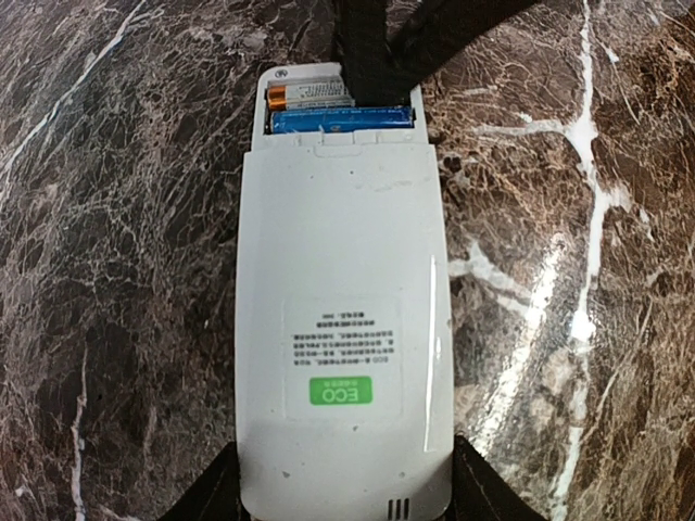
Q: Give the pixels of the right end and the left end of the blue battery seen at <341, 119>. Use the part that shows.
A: <413, 119> and <270, 123>
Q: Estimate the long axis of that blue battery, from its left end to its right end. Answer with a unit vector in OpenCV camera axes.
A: x=1.00, y=0.00, z=-0.06
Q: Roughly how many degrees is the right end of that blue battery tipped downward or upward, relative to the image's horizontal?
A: 2° up
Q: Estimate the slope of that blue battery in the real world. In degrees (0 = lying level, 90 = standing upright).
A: 0°
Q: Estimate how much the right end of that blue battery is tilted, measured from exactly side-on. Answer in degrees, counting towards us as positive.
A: 4
